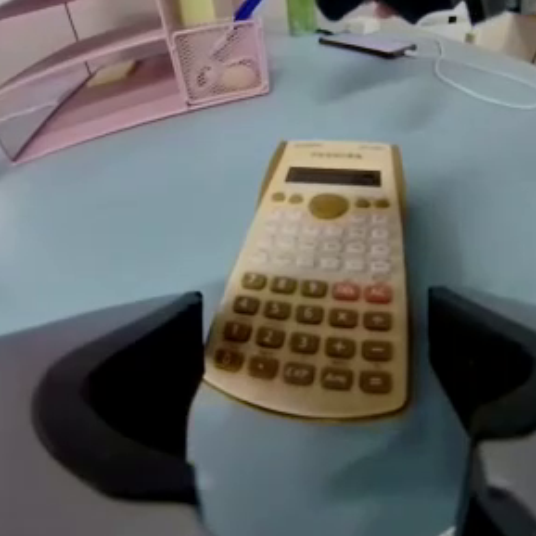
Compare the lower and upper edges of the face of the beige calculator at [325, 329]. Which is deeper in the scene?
the upper edge
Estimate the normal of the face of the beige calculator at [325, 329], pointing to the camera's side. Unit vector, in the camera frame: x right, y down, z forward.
(-0.19, -0.51, -0.84)
